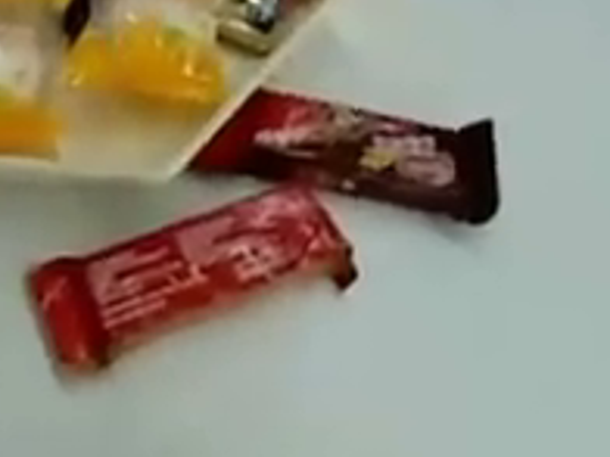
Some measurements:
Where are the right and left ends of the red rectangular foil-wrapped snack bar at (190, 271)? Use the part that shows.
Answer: (337, 210) and (43, 330)
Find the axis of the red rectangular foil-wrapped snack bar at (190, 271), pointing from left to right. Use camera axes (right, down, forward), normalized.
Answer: (0.88, -0.36, 0.32)
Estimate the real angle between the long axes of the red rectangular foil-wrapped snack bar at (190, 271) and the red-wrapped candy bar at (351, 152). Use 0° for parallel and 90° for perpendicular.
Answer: 35°
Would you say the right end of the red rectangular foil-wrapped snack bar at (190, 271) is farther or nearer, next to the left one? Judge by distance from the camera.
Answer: Farther
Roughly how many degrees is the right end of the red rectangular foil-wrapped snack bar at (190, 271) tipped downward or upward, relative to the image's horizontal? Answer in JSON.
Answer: {"direction": "up", "degrees": 22}
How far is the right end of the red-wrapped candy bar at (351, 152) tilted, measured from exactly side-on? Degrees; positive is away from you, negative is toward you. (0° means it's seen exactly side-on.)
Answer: 7
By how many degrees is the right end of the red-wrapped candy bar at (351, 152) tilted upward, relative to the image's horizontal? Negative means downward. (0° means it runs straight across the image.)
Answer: -10
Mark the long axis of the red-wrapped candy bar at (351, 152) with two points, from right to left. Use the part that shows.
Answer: (503, 181) and (196, 127)
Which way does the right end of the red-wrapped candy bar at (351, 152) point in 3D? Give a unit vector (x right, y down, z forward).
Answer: (0.98, 0.16, 0.07)
